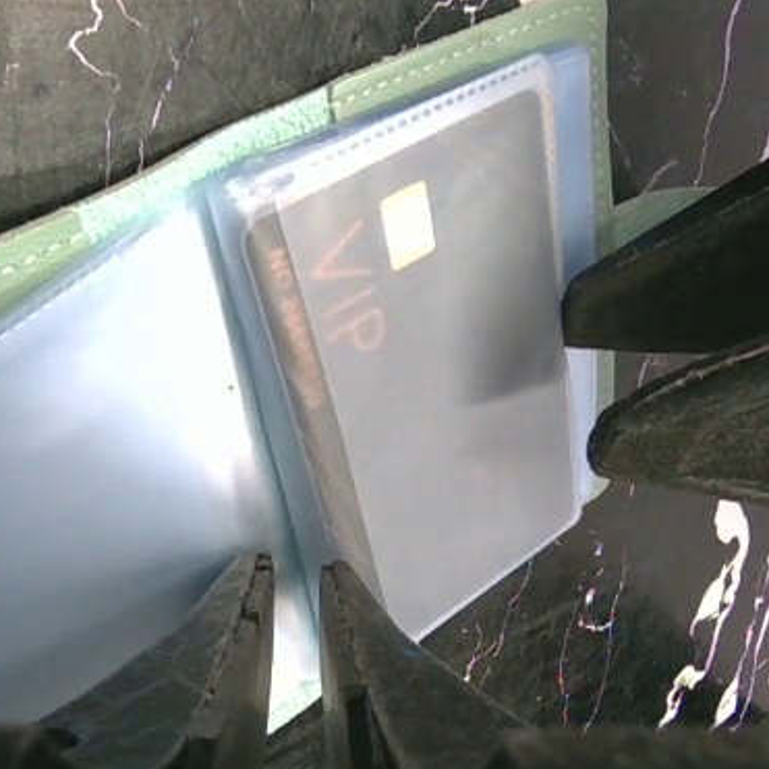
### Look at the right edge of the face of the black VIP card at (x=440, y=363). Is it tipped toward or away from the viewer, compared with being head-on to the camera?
away

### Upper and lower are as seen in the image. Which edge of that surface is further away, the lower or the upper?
lower

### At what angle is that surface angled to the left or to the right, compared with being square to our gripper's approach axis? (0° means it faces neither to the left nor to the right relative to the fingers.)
39 degrees right

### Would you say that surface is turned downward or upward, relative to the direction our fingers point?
up

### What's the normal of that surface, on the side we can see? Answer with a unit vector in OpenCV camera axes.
[0.65, 0.28, -0.71]

